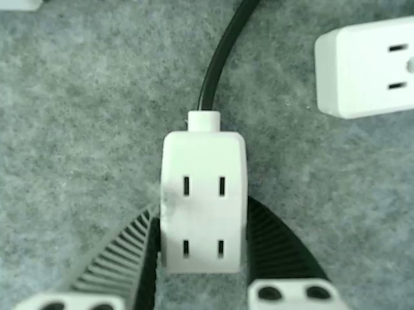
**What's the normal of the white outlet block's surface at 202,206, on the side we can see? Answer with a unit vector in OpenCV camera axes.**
(-0.02, 0.11, -0.99)

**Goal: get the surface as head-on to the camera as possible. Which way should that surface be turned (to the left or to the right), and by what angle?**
Turn it to the right by 2 degrees

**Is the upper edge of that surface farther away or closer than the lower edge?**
Closer

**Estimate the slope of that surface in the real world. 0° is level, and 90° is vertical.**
12 degrees

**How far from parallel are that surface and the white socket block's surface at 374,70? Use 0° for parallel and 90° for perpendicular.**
10 degrees

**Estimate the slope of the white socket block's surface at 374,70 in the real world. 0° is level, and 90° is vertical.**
1 degree

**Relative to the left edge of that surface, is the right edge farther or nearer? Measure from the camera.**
Farther

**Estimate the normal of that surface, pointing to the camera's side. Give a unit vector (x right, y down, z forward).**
(0.11, 0.24, -0.97)

